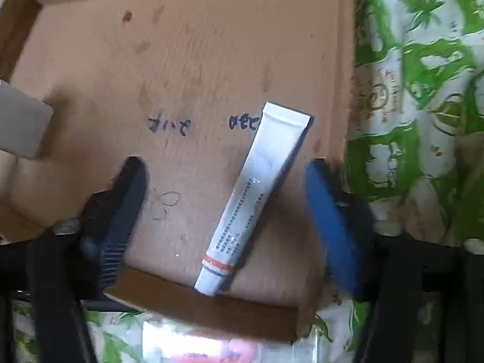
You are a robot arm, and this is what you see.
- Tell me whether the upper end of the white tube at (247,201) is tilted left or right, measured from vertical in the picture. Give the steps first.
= Ends: upper (288,107); lower (202,293)
Result: Right.
